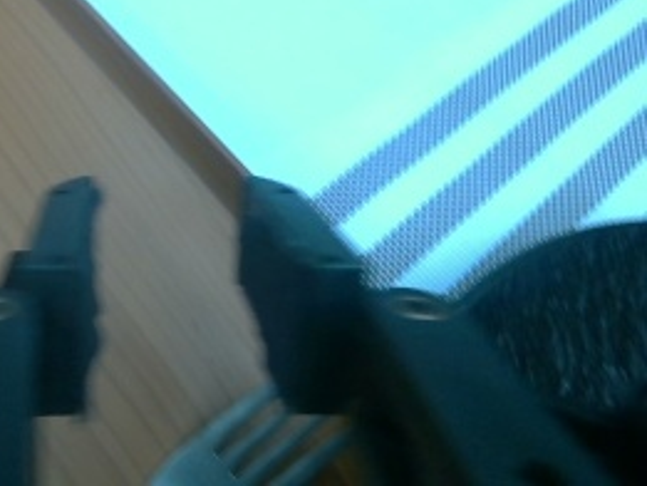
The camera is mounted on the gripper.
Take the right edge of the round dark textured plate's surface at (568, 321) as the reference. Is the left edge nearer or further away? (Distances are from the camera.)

nearer

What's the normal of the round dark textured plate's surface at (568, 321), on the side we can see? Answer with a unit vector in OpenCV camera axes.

x=0.52, y=-0.05, z=-0.85

